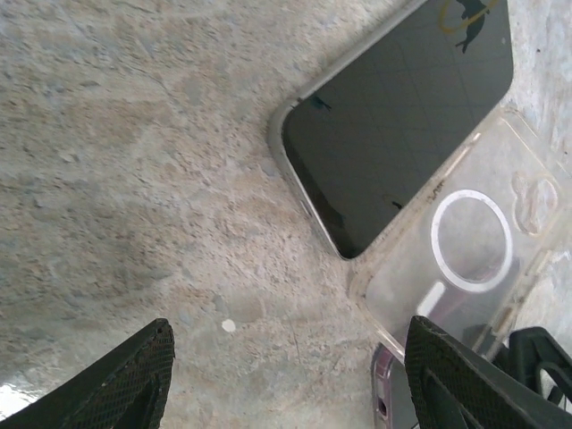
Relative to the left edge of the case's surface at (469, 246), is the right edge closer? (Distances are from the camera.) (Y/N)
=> N
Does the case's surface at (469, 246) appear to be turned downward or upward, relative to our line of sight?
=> Downward.
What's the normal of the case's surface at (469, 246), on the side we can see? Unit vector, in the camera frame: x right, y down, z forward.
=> x=0.60, y=0.22, z=-0.77
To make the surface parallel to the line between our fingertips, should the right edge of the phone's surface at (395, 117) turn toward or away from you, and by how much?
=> Turn it toward me by 36°.
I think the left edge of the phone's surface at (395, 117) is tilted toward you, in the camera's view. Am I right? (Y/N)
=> Y
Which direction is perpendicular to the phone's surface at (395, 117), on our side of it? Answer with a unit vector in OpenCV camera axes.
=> x=0.59, y=0.24, z=-0.77
